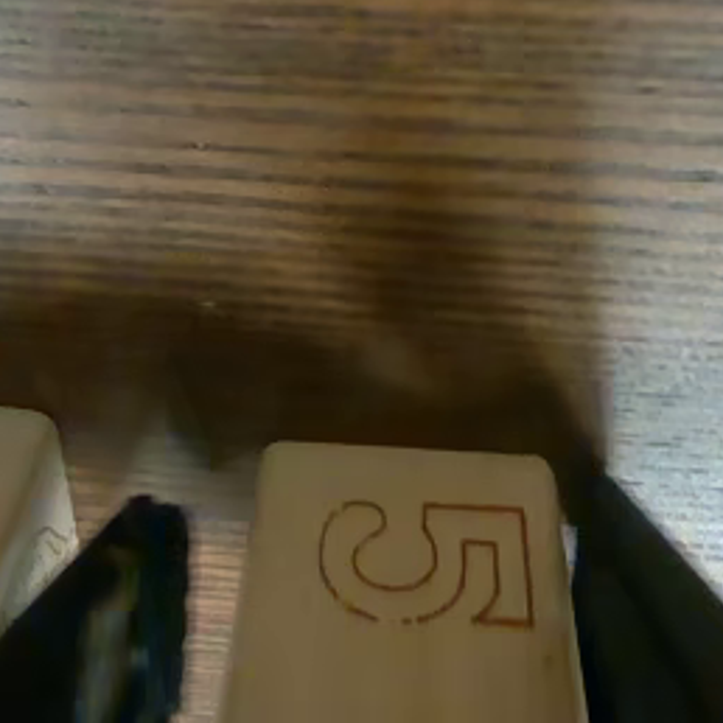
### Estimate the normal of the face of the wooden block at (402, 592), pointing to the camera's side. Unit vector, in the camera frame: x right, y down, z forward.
x=0.03, y=-0.71, z=-0.70

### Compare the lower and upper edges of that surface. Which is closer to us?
The lower edge

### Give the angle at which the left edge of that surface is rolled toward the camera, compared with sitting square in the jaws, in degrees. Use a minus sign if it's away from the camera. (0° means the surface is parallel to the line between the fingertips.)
1

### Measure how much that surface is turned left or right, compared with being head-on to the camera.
Right by 4°

